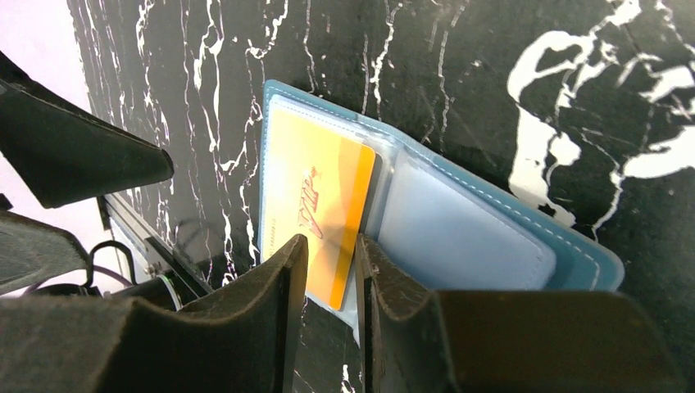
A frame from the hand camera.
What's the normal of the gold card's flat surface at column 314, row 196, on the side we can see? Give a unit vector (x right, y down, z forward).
[-0.62, 0.27, -0.74]
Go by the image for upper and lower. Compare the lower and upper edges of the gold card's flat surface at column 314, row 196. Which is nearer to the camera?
upper
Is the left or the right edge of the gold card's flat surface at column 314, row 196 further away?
left
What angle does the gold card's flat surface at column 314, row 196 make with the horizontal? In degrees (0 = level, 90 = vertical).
6 deg
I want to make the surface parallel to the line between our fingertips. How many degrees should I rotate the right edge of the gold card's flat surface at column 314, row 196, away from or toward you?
turn it 39 deg away from me
